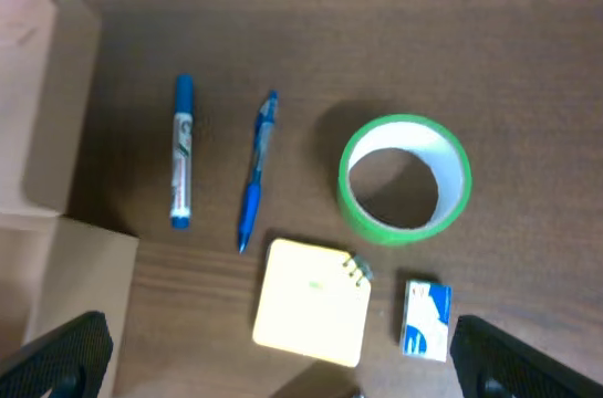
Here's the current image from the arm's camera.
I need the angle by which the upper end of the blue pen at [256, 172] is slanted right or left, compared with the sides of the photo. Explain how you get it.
Ends: upper [271, 90]; lower [241, 252]
Result: 11° right

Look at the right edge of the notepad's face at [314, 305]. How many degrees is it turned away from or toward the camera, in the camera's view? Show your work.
Normal (right, down, forward): x=-0.07, y=-0.17, z=-0.98
Result: 2° toward

